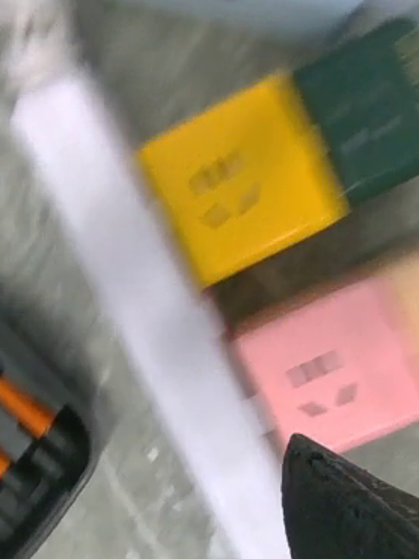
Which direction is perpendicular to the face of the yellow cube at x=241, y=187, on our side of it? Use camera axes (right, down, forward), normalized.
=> [0.00, 0.06, -1.00]
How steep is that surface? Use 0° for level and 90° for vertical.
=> 5°
